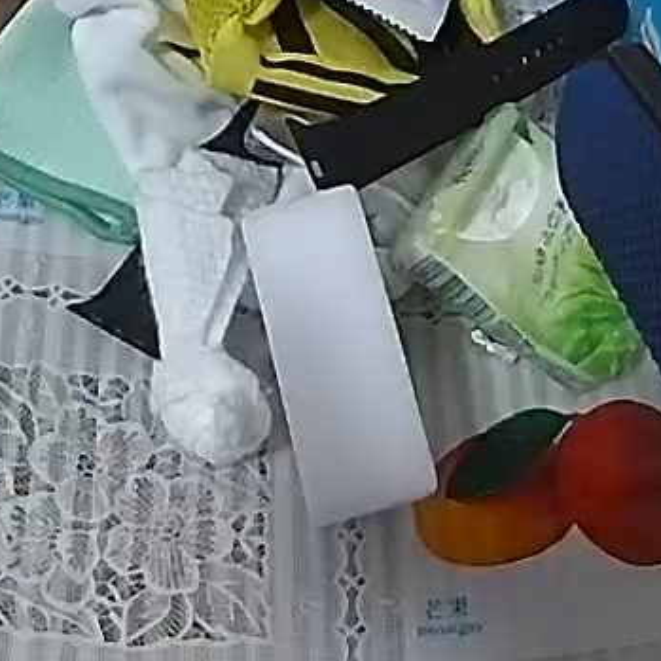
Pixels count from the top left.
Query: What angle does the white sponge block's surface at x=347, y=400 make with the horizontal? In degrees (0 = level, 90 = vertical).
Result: 29 degrees
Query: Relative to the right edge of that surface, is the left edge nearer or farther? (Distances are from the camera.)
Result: nearer
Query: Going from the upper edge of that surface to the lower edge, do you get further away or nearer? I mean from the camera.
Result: further away
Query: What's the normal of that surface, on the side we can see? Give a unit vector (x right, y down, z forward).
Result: (0.18, 0.09, -0.98)
